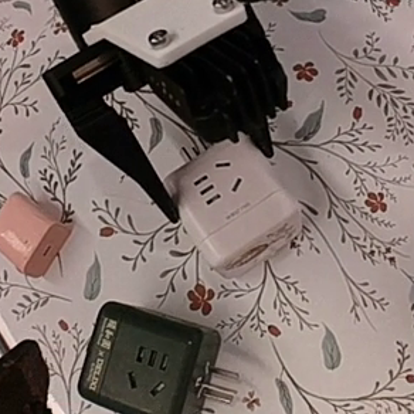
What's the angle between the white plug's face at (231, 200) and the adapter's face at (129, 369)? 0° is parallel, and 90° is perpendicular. 2°
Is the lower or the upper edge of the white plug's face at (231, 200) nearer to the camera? lower
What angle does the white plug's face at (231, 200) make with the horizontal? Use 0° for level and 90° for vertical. 3°
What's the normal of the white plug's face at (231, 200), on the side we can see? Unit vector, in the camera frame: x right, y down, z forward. [-0.15, -0.25, -0.95]
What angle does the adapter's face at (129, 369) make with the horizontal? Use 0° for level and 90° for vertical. 1°
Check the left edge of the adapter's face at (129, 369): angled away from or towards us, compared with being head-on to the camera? away
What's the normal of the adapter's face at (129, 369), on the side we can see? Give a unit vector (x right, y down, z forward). [-0.19, -0.27, -0.94]
